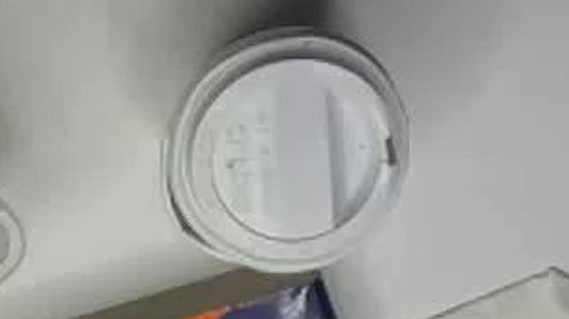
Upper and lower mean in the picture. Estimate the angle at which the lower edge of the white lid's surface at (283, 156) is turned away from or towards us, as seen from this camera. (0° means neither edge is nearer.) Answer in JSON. {"direction": "away", "degrees": 7}
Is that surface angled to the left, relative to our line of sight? No
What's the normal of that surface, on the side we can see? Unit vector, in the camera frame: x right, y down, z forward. x=0.16, y=0.13, z=-0.98
